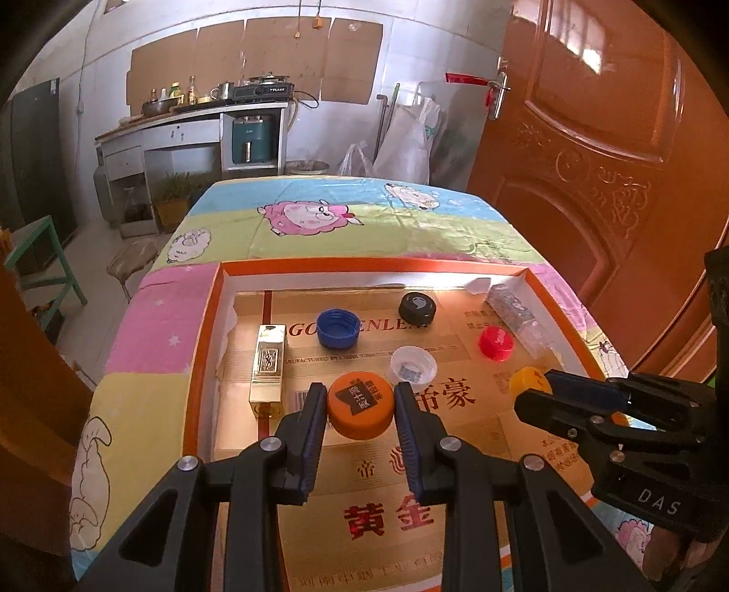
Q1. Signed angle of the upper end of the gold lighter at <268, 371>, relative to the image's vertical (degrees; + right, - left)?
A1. 5

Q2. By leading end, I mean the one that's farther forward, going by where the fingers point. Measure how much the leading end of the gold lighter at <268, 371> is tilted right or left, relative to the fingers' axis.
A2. left by 9 degrees

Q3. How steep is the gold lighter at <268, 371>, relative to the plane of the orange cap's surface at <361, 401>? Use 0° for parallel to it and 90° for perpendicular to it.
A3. 2 degrees

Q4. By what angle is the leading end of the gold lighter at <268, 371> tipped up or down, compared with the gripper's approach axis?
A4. up by 30 degrees

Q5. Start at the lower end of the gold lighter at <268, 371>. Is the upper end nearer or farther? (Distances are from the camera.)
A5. farther

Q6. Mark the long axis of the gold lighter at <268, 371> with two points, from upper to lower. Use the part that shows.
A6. <272, 323> and <265, 418>

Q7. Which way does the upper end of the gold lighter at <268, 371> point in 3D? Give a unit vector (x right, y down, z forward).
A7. x=-0.14, y=-0.64, z=0.75

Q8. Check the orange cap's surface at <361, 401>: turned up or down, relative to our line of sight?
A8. up

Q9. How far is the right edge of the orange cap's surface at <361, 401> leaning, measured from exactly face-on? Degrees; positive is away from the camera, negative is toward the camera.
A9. 0

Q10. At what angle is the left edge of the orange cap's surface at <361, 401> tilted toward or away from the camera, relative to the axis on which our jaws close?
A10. 0 degrees

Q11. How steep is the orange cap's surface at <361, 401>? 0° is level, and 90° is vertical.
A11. 8 degrees

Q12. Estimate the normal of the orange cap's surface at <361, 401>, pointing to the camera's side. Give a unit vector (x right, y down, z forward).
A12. x=0.01, y=-0.78, z=-0.63

